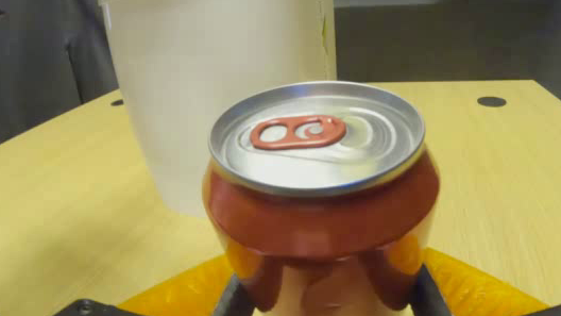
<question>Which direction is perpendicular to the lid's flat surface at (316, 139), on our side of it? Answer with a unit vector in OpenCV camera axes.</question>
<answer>[-0.15, -0.71, -0.69]</answer>
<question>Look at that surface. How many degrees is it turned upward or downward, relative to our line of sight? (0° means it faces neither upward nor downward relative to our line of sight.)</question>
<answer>49 deg up</answer>
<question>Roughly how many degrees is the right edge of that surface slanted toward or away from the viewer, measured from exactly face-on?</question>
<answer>8 deg toward</answer>
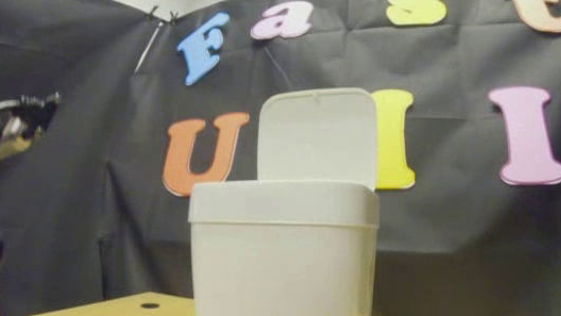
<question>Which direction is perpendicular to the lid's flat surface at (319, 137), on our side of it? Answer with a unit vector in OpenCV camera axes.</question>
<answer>[-0.41, -0.16, -0.90]</answer>
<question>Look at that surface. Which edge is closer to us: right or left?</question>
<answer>right</answer>
